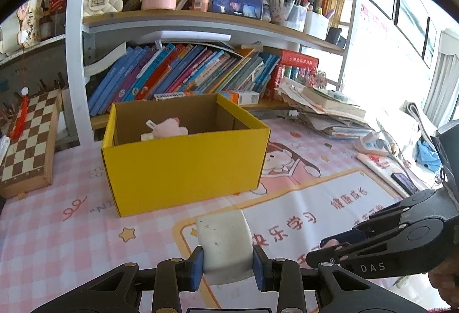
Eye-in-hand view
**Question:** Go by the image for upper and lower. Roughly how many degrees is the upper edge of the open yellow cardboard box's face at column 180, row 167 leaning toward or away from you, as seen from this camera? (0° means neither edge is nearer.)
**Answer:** Toward by 34 degrees.

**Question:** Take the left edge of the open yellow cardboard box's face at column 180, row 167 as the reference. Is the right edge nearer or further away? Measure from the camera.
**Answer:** Further away.

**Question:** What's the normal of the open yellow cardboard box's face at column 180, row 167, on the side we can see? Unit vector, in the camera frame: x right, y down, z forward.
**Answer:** [0.40, 0.51, -0.76]

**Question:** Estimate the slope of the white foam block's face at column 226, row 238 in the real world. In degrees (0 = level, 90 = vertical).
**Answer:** 10 degrees.

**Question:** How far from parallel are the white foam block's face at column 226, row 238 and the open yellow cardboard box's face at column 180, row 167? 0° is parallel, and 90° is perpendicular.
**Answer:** 89 degrees.

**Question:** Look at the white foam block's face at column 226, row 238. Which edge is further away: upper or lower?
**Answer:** Upper.

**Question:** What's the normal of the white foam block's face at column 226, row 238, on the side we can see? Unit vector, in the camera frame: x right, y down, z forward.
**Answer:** [-0.05, -0.83, -0.55]

